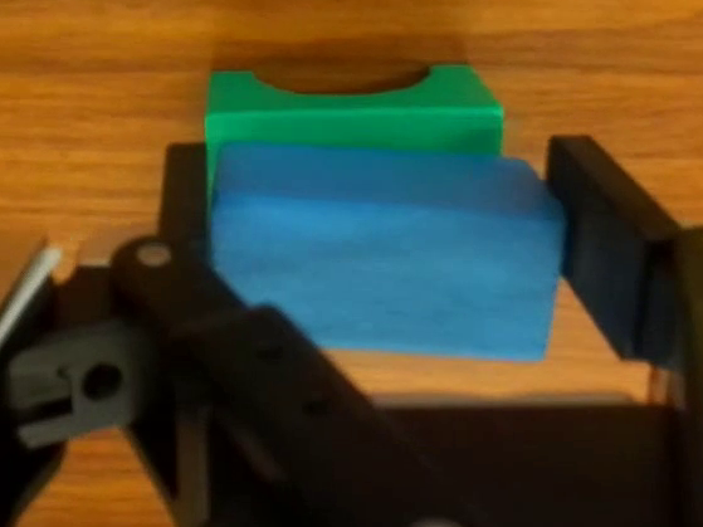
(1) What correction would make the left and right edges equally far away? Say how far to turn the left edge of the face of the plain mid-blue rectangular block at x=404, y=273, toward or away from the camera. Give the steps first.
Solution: Normal (right, down, forward): [0.04, 0.22, -0.98]
Result: Turn it away from the camera by 5 degrees.
